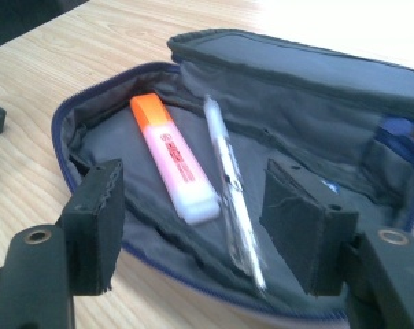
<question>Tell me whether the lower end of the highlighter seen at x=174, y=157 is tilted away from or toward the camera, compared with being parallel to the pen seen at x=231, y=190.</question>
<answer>toward</answer>
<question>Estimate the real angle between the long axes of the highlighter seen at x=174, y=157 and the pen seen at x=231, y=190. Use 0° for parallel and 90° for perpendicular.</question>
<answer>18 degrees</answer>
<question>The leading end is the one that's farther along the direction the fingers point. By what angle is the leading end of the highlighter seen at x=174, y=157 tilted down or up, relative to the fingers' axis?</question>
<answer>up by 28 degrees</answer>
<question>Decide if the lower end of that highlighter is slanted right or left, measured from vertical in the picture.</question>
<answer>right</answer>
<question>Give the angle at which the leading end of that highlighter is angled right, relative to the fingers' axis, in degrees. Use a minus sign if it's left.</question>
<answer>-21</answer>
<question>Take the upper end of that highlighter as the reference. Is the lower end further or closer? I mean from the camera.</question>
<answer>closer</answer>
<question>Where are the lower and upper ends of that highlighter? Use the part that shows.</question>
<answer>x=206, y=221 and x=141, y=93</answer>
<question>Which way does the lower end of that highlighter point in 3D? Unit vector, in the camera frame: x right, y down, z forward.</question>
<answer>[0.41, 0.68, -0.61]</answer>
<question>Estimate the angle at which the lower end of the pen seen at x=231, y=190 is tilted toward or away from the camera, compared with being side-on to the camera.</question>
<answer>toward by 29 degrees</answer>
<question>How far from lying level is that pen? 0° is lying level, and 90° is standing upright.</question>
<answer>9 degrees</answer>
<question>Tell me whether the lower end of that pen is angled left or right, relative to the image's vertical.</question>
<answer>right</answer>
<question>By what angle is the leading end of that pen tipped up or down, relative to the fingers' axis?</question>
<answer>up by 39 degrees</answer>
